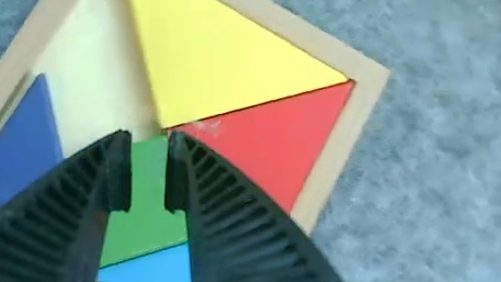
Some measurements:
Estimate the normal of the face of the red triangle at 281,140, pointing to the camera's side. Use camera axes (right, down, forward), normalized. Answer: [0.27, 0.02, -0.96]
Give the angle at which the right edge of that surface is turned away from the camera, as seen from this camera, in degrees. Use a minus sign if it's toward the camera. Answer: 19
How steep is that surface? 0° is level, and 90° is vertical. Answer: 3 degrees
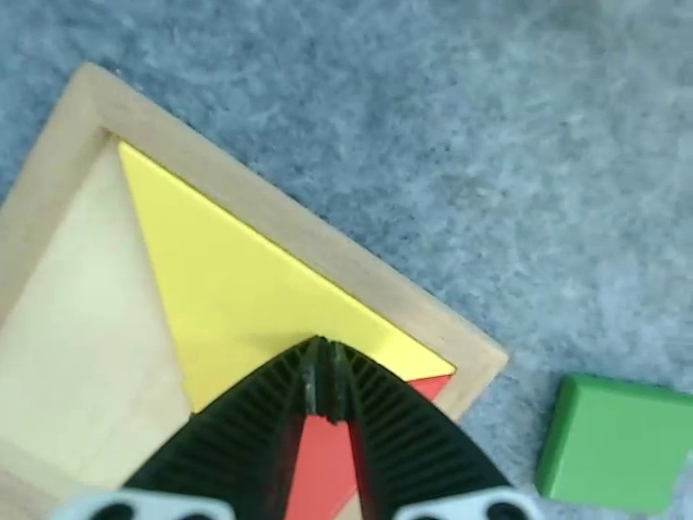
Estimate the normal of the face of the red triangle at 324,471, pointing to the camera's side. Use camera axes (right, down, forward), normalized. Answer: [0.00, 0.30, -0.96]
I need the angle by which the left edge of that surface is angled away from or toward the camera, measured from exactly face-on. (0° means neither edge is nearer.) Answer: 2 degrees away from the camera
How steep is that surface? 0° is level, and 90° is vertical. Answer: 3 degrees
